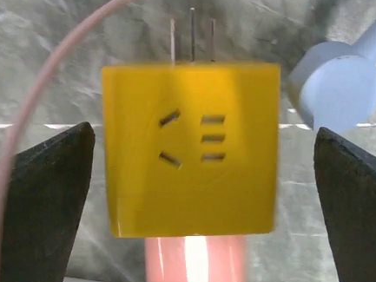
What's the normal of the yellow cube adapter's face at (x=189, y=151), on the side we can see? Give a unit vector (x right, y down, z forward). [0.00, 0.34, -0.94]
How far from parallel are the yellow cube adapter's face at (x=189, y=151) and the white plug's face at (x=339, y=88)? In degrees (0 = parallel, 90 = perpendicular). 9°.
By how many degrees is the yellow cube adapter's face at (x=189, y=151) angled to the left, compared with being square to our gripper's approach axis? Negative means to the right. -6
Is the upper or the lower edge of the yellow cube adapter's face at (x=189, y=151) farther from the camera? The lower edge.
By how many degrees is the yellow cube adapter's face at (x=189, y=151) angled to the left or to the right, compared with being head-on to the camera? 0°.
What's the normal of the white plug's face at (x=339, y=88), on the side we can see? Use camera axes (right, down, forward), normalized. [0.01, 0.49, -0.87]
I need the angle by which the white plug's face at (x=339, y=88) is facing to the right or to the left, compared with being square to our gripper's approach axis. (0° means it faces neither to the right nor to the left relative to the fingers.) To the right by 6°.
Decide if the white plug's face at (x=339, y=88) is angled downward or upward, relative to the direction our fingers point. Upward.
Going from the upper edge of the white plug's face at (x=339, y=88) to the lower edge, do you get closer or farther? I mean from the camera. Farther.
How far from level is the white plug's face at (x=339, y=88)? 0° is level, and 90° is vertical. 5°.
